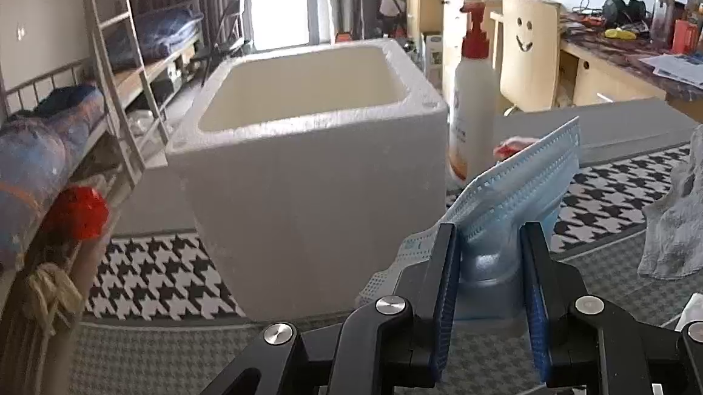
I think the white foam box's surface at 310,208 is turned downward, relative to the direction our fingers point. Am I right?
Yes.
